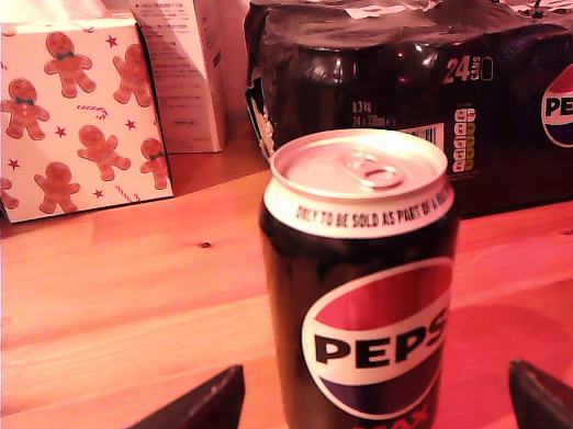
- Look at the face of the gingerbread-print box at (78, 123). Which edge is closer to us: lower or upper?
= The upper edge
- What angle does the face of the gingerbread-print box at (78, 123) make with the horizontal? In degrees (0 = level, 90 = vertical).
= 90°
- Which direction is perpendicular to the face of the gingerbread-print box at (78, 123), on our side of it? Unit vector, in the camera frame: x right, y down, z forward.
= [0.28, 0.43, -0.86]
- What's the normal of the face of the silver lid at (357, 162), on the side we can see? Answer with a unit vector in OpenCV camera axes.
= [-0.06, -0.85, -0.53]
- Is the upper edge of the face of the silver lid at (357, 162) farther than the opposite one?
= Yes
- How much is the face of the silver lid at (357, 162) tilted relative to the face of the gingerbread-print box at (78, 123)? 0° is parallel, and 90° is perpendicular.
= 86°
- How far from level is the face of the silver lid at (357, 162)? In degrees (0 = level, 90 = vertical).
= 5°
